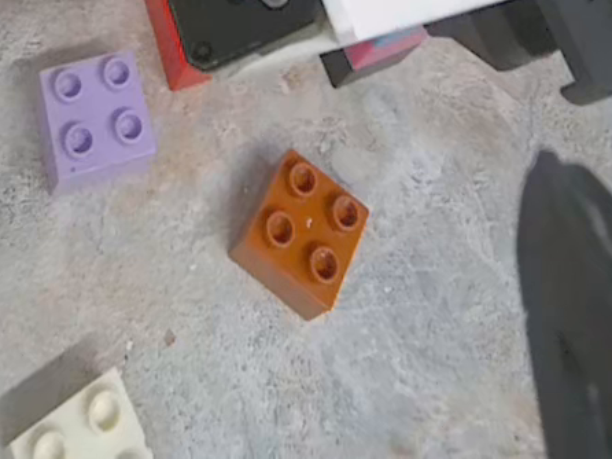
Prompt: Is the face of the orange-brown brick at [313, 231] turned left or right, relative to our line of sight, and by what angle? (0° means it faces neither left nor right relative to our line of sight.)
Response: right by 16 degrees

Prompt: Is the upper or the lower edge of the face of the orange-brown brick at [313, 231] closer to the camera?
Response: lower

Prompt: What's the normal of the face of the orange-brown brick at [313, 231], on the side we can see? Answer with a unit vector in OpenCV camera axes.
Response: (0.26, -0.20, -0.94)

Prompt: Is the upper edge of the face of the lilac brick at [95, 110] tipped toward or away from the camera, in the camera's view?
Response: away

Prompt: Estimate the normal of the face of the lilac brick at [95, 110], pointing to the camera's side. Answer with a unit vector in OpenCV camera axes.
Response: (0.30, -0.20, -0.93)

